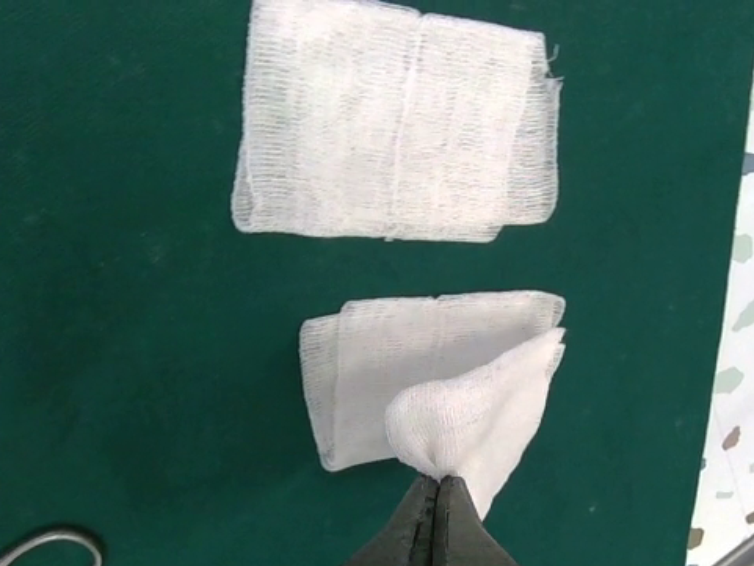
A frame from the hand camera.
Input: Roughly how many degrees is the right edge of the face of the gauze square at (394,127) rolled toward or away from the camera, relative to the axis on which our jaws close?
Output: 23° away from the camera
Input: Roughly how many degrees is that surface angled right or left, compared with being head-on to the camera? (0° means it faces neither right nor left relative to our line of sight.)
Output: 16° right
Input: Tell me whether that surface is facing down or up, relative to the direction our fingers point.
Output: up
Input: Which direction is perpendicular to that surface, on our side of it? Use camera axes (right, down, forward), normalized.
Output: (0.26, 0.32, -0.91)
